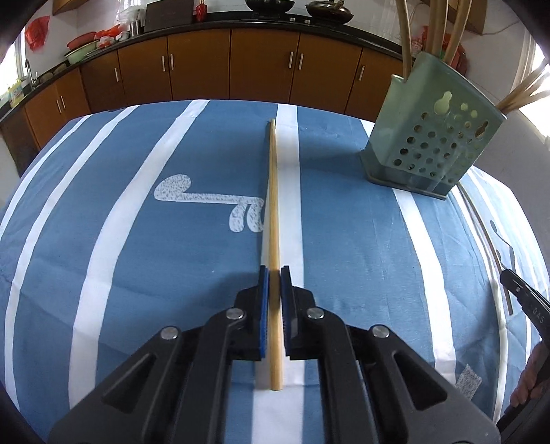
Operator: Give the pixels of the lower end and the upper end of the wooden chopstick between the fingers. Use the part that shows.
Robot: x=276, y=390 and x=272, y=119
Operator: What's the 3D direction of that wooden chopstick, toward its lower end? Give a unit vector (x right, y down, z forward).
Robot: (0.02, 0.80, -0.60)
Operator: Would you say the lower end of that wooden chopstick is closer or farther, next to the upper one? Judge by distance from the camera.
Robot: closer
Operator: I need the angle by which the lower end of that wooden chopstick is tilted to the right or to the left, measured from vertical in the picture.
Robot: right by 1°
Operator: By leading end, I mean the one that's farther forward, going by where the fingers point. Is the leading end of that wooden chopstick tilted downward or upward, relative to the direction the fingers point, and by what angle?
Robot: up by 38°
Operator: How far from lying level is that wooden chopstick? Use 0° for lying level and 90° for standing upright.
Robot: 1°
